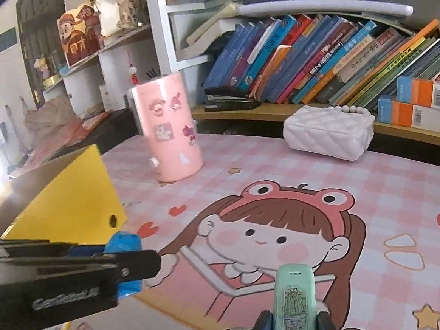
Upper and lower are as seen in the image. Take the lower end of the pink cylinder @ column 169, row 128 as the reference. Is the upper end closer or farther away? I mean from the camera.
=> closer
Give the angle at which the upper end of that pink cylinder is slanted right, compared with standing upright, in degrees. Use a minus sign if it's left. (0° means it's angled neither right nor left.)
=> -1
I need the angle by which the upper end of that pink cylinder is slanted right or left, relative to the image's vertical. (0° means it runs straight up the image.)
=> 16° left
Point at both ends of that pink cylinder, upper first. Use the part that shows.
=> column 155, row 78 and column 184, row 177
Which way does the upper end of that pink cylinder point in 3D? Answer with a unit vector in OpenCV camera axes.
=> (-0.24, -0.89, -0.39)
